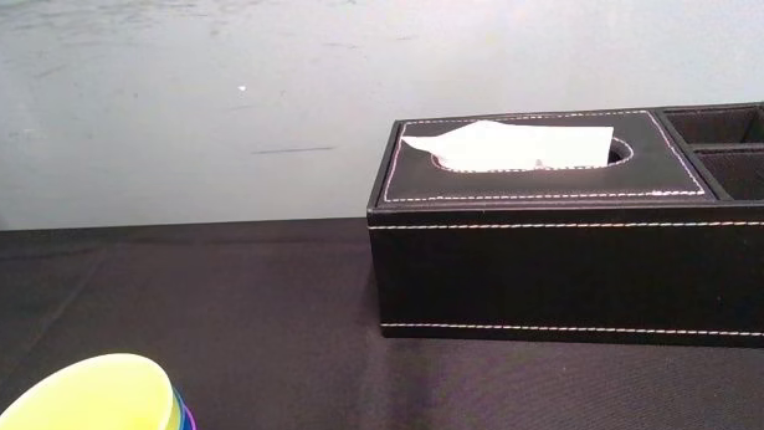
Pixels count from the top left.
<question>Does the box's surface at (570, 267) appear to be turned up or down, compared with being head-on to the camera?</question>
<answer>down</answer>
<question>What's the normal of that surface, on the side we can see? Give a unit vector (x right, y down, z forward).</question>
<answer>[-0.14, 0.53, -0.83]</answer>
